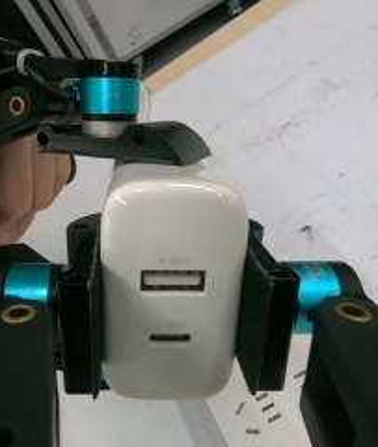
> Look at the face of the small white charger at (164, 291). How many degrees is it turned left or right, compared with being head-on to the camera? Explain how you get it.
Normal (right, down, forward): x=0.15, y=0.25, z=-0.96
Result: right by 6 degrees
